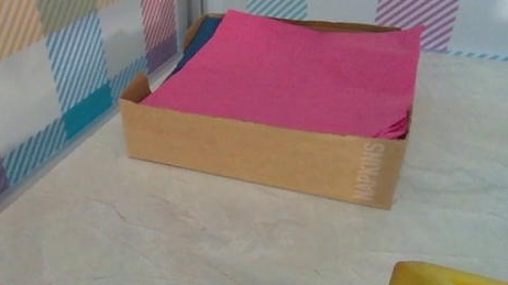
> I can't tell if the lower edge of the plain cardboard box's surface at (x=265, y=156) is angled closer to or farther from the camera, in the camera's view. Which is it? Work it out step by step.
Normal (right, down, forward): (-0.23, 0.61, -0.76)
Result: farther
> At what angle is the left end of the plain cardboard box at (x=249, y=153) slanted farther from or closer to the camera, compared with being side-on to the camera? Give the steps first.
Ends: left (x=114, y=127); right (x=399, y=181)
Axis, right to left (right, down, forward): (-0.97, -0.18, 0.16)
Result: farther by 11°
